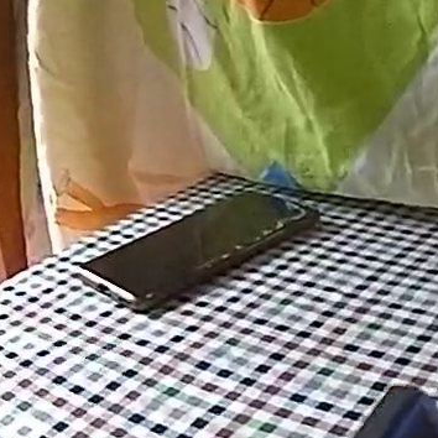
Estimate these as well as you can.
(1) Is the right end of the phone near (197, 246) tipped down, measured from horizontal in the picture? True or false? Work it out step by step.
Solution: Ends: right (307, 195); left (90, 299)
Result: False.
